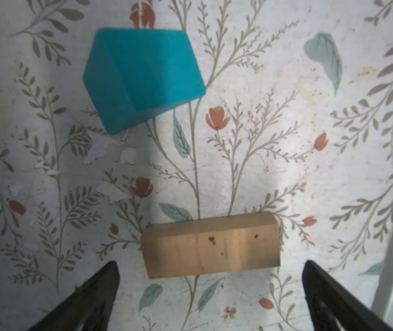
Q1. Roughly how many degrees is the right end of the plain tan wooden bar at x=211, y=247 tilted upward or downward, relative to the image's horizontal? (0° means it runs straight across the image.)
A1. 8 degrees upward.

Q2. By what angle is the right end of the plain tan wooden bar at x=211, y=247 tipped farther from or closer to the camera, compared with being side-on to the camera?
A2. 7 degrees closer to the camera.

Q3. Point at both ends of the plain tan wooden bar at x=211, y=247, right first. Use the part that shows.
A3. x=280, y=237 and x=140, y=257

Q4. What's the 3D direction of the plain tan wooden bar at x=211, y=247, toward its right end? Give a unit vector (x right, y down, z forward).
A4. [0.98, -0.16, -0.13]

